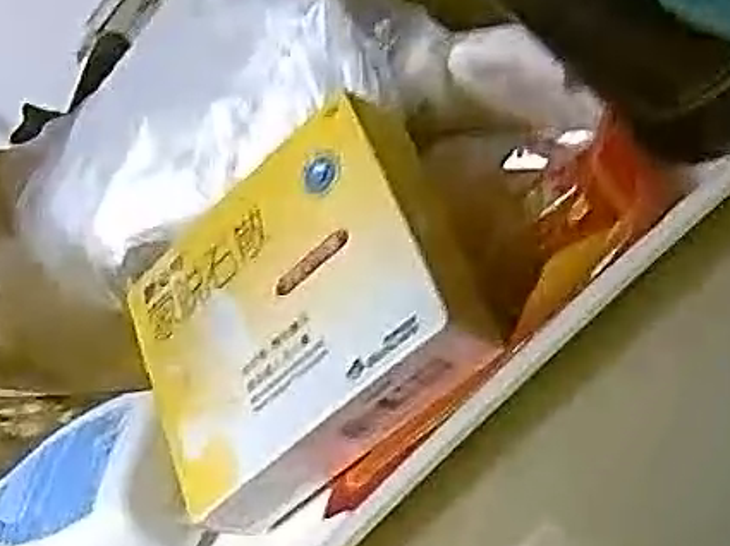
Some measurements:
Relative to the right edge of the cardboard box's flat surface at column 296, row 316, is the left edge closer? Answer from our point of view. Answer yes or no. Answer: no
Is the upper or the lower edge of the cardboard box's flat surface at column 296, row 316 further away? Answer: the upper edge
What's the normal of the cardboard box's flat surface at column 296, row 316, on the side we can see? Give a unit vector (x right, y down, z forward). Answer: x=-0.65, y=-0.29, z=-0.70
